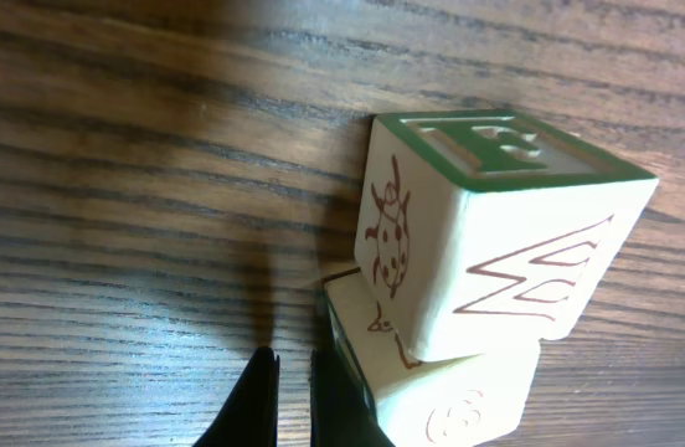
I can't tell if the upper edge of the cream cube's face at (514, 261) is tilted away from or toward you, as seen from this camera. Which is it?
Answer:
toward me
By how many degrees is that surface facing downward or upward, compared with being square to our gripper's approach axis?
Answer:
3° downward
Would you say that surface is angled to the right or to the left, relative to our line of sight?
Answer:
to the right
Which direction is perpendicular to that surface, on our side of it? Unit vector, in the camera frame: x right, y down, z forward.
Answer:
x=0.28, y=0.48, z=-0.83
